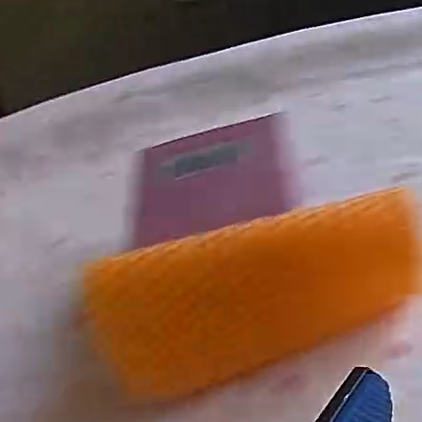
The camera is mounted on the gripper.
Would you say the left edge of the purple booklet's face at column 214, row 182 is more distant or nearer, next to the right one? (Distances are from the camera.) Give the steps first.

Normal (right, down, forward): x=-0.28, y=-0.73, z=-0.63
Result: More distant.

